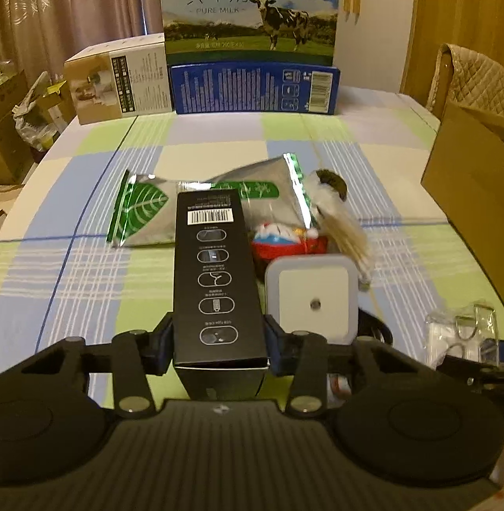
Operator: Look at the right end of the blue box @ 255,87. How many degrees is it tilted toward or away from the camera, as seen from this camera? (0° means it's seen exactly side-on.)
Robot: away by 5°
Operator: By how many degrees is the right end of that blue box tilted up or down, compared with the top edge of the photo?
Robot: up by 1°
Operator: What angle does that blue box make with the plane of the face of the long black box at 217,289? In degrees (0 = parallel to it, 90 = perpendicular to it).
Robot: 2°
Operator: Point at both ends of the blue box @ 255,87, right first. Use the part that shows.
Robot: 340,90 and 170,93
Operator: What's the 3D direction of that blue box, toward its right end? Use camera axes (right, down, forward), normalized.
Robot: (1.00, -0.04, 0.04)
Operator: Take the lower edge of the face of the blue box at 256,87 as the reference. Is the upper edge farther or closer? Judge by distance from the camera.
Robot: closer
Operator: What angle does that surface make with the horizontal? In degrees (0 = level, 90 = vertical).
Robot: 88°
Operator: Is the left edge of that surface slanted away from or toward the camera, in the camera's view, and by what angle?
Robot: toward by 5°
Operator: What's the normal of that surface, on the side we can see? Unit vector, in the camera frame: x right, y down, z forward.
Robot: (0.06, 0.77, -0.64)
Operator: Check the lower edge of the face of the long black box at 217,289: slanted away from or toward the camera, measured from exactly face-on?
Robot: toward
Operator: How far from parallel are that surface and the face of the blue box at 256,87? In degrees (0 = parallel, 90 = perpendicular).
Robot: 89°
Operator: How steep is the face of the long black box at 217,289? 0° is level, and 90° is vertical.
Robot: 1°
